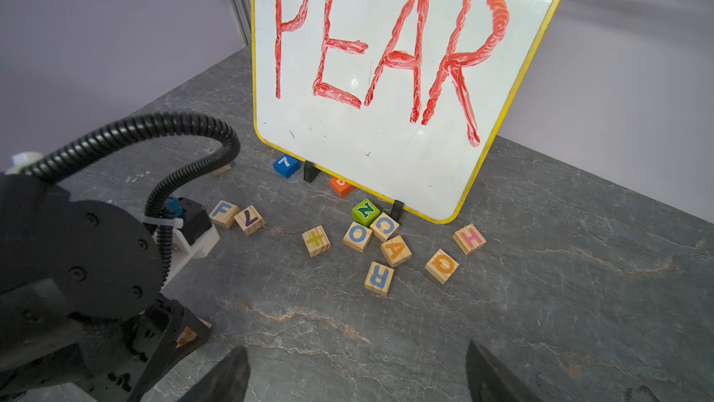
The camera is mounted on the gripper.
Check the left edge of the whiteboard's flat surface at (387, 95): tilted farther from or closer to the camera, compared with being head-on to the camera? farther
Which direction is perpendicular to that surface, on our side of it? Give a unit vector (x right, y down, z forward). (-0.44, 0.37, -0.82)
